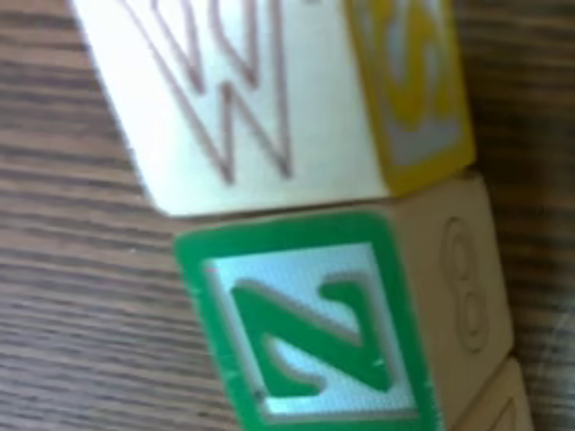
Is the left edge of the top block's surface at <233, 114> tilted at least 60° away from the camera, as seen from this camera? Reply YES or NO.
NO

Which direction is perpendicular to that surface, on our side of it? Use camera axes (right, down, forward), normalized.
x=-0.52, y=0.24, z=-0.82

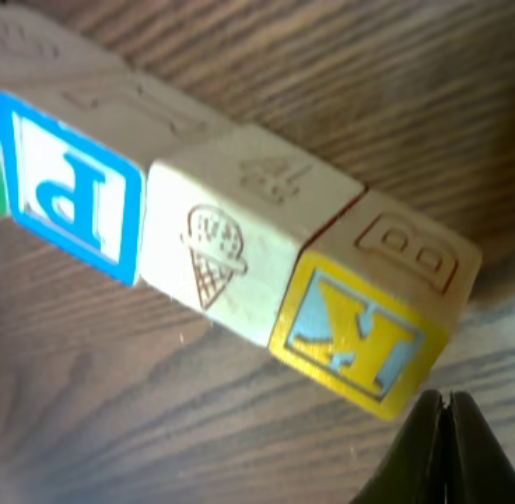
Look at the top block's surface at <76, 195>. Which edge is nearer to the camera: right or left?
Right.

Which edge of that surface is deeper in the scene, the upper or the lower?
Lower.

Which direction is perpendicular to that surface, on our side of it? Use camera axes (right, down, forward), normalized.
x=-0.56, y=0.41, z=-0.72

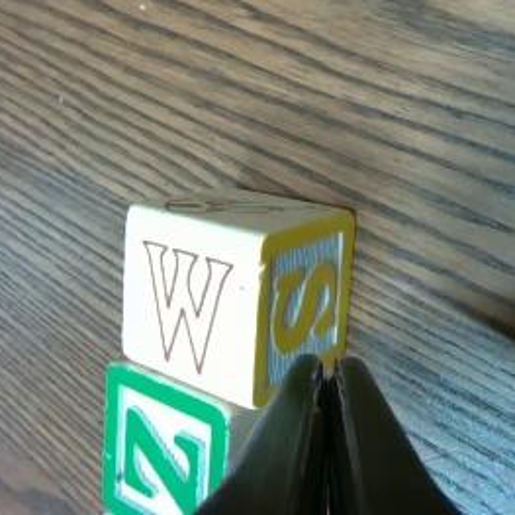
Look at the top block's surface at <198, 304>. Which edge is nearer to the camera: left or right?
Right.

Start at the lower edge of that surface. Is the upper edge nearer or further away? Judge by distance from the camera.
Nearer.

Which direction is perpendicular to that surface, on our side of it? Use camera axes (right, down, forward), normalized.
x=-0.60, y=0.20, z=-0.77

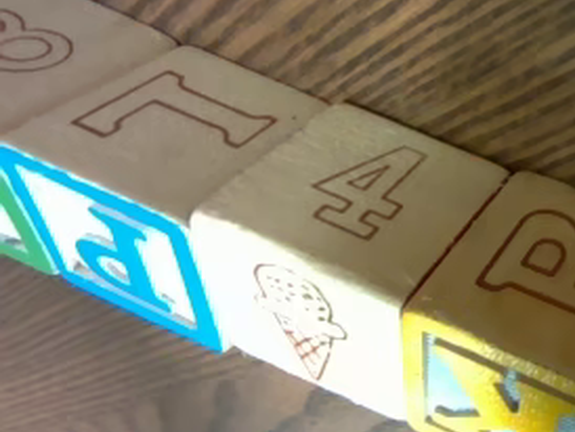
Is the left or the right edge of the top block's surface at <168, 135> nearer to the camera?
Right.

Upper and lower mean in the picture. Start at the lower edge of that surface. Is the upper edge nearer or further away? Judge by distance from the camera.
Further away.

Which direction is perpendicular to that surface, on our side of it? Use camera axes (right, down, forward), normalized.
x=-0.15, y=-0.66, z=-0.74

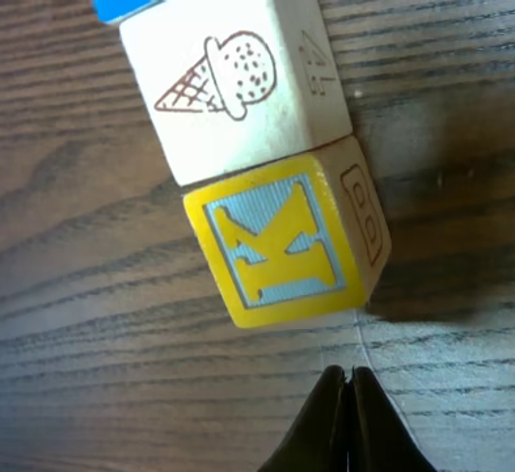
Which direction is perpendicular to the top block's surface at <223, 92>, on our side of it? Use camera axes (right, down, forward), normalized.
x=-0.40, y=0.31, z=-0.86

